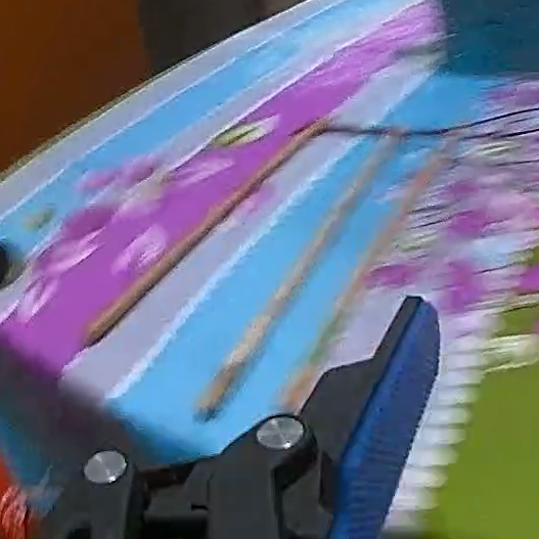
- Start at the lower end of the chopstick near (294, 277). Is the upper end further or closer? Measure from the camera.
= further
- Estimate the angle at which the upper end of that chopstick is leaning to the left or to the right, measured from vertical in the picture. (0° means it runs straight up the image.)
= 34° right
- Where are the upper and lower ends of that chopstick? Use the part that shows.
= (395, 137) and (201, 420)
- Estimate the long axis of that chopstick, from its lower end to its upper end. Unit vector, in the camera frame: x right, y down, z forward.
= x=0.46, y=-0.59, z=0.66
